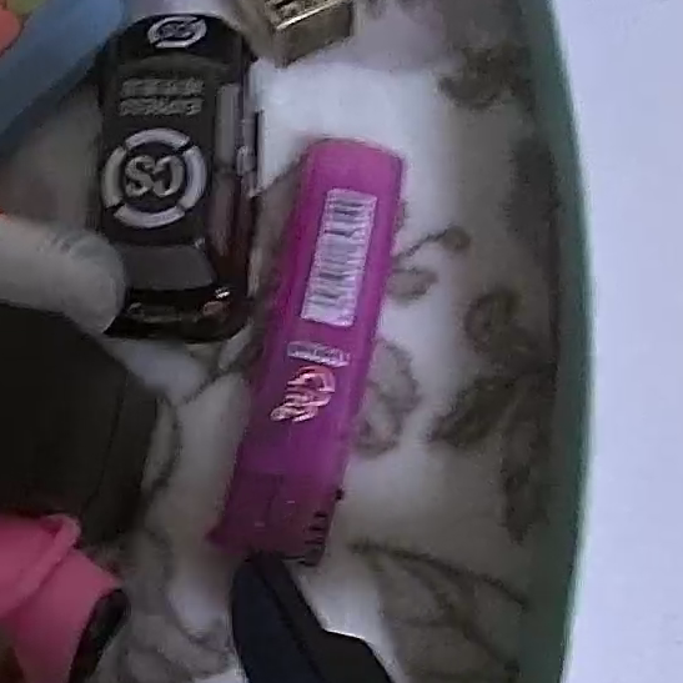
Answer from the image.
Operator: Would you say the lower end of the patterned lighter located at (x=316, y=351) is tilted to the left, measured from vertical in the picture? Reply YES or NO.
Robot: YES
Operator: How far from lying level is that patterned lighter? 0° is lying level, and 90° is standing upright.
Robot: 0°
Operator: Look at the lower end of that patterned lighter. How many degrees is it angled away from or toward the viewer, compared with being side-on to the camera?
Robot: Toward the viewer by 18°
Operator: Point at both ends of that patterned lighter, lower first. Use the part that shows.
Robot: (x=267, y=559) and (x=350, y=140)
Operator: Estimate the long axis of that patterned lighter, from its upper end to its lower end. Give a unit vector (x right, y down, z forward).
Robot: (-0.18, 0.93, -0.31)
